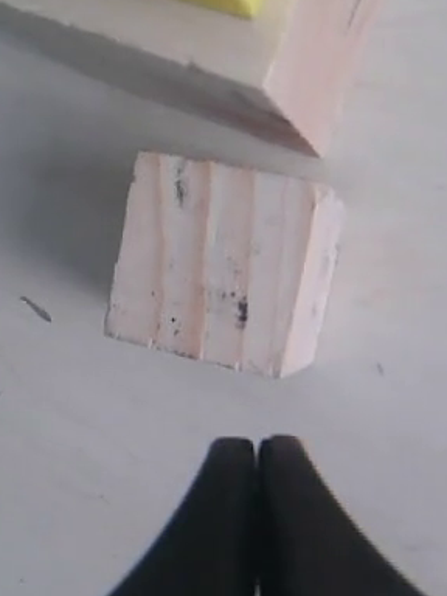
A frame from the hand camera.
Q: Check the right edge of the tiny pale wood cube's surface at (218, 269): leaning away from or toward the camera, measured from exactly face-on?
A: toward the camera
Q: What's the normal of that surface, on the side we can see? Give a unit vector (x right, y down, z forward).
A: (-0.28, 0.00, -0.96)
